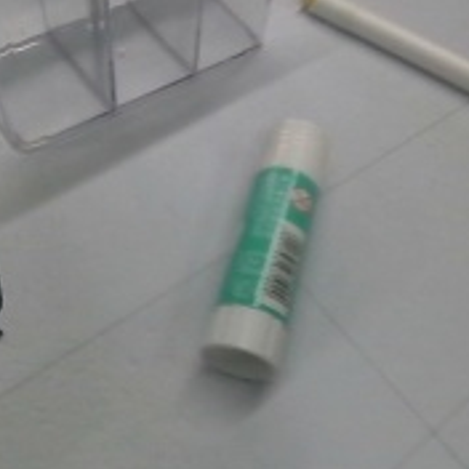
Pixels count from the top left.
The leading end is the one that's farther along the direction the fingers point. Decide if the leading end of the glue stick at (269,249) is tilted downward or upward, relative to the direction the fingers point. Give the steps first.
Ends: upper (302,120); lower (235,377)
Axis, lower to upper (right, down, forward): x=0.25, y=-0.81, z=0.53
Fingers: x=0.01, y=-0.27, z=0.96
Result: up

